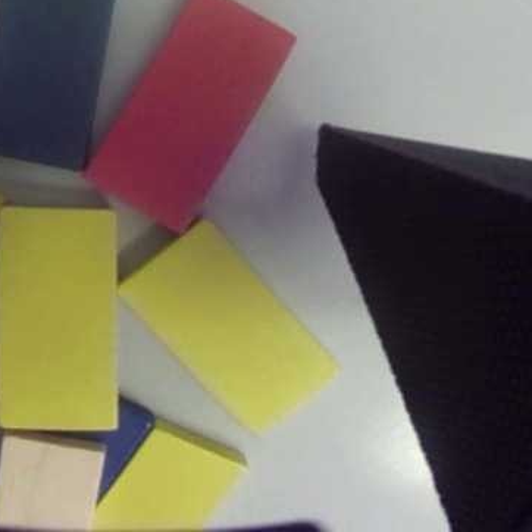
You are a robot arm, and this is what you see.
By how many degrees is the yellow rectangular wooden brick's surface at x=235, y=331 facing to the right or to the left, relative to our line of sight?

6° right

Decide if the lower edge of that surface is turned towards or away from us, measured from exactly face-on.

Away

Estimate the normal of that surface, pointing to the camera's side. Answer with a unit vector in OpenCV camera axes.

[0.14, 0.22, -0.96]

